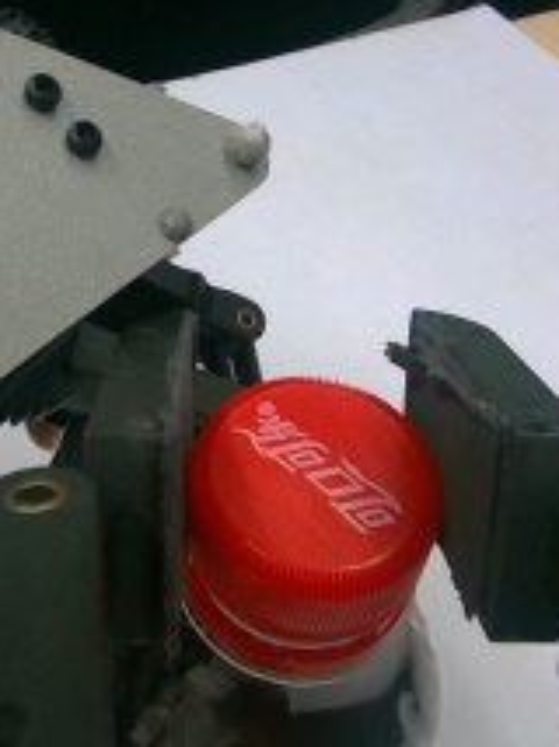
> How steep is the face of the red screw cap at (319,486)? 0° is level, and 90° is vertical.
9°
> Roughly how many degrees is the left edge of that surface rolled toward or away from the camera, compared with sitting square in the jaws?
toward by 7°
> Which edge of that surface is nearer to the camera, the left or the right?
left
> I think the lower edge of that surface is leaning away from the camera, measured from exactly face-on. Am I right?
no
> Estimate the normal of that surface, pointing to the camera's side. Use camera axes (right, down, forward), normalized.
(0.17, -0.67, -0.73)
